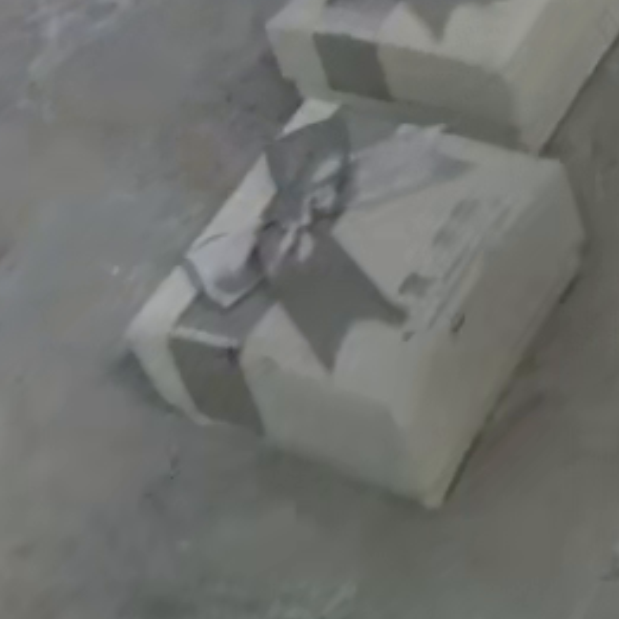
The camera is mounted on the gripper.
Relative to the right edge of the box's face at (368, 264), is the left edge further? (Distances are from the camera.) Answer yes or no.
yes
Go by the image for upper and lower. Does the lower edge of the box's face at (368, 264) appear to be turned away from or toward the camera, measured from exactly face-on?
toward
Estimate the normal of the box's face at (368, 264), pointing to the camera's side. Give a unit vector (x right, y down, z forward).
x=-0.30, y=-0.61, z=-0.74
